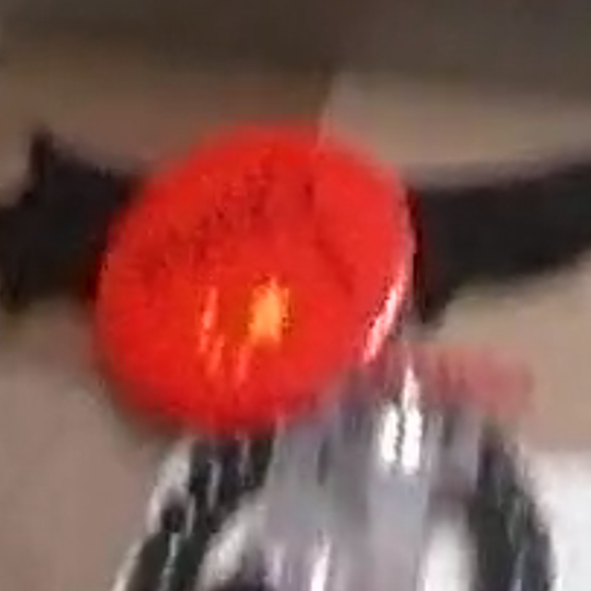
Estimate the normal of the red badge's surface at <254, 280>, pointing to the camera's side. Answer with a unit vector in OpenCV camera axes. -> [-0.34, -0.47, -0.81]
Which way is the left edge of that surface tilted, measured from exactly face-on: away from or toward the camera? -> Away.
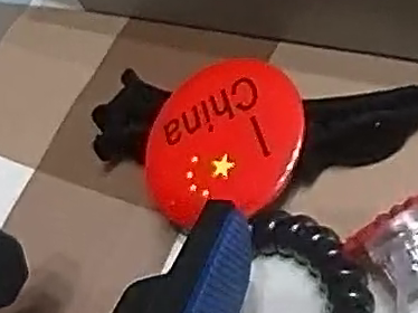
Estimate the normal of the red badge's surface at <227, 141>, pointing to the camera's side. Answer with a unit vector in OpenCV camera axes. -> [-0.50, -0.40, -0.77]
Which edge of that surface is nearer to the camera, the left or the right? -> Right.
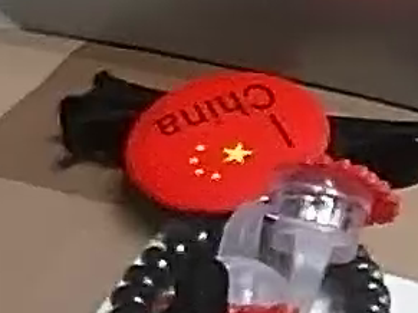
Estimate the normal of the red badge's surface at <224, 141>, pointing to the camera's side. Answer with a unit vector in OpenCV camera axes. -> [-0.15, -0.71, -0.68]
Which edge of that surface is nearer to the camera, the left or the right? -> Right.
